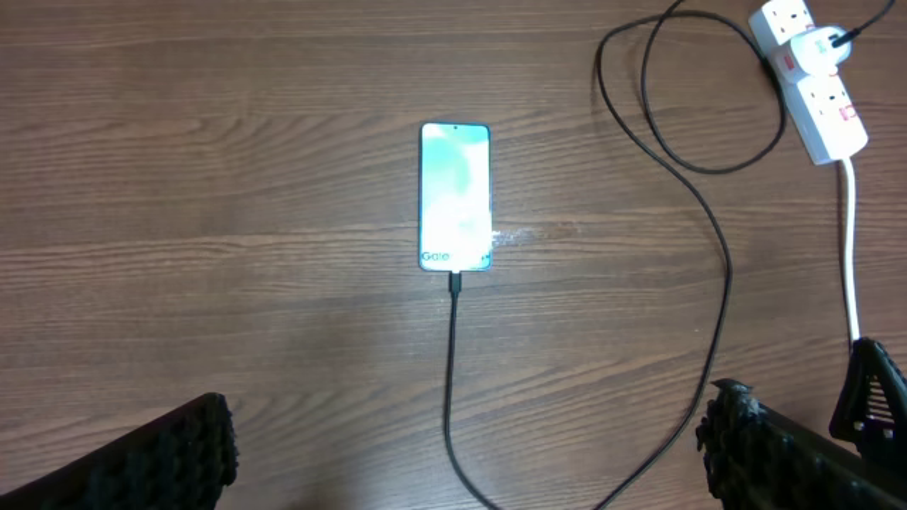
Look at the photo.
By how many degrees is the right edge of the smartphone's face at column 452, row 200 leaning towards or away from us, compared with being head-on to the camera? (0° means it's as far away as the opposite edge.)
Away from us by 7 deg
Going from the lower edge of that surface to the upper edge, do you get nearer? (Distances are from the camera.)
No
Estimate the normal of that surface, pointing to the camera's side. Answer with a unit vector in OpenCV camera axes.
[0.12, -0.11, -0.99]
